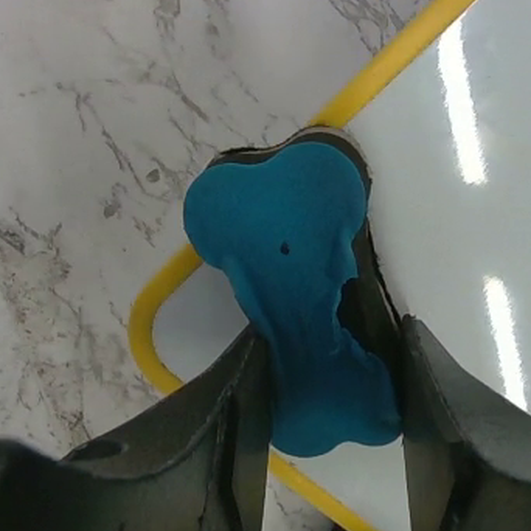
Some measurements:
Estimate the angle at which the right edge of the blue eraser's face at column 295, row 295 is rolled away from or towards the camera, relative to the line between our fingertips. 1° away from the camera
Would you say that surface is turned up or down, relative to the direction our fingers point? up
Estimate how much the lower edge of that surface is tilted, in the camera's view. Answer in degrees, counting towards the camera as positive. -24
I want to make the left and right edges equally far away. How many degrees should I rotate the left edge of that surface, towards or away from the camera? turn it 4° towards the camera
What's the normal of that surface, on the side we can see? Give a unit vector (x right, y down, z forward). (-0.10, 0.36, -0.93)
